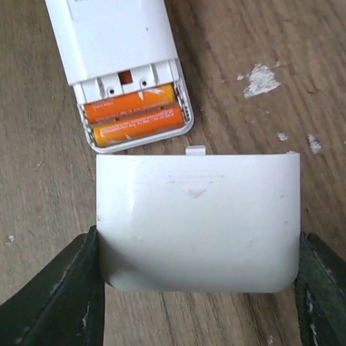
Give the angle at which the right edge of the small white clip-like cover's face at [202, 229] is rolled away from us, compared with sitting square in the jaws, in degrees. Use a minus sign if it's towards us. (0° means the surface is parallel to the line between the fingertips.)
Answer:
-1
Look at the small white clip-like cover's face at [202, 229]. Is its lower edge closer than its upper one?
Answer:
No.
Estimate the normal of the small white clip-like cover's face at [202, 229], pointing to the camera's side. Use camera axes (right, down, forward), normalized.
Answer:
x=-0.14, y=0.20, z=-0.97
